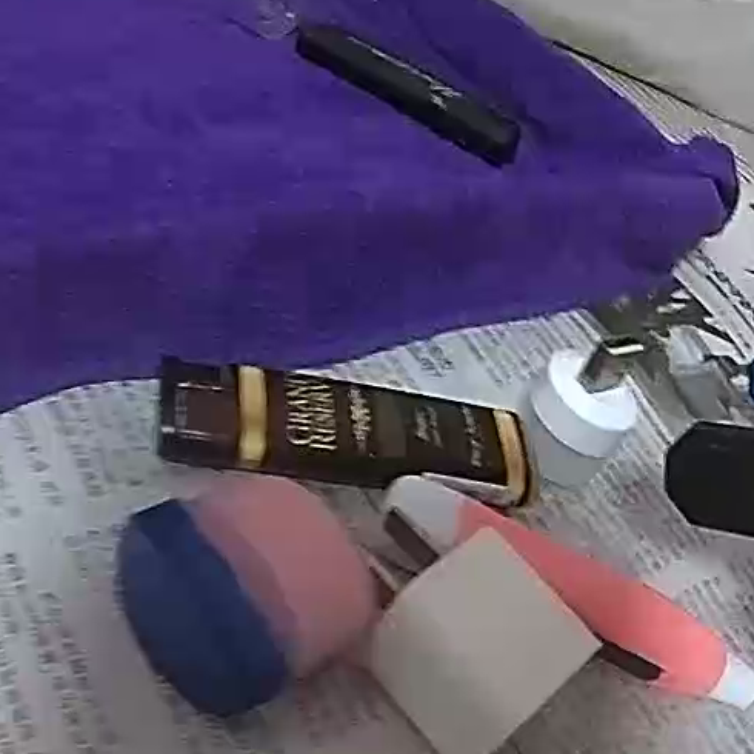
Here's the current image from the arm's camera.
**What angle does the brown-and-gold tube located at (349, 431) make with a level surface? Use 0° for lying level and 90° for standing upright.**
0 degrees

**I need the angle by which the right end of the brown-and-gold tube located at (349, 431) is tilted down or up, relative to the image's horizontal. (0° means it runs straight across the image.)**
down by 6 degrees

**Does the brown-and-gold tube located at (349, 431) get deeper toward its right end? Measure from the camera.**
yep

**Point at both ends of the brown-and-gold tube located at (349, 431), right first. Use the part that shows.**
(540, 454) and (156, 413)

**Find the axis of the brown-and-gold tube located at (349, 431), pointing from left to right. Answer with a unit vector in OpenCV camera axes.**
(0.93, 0.10, 0.34)

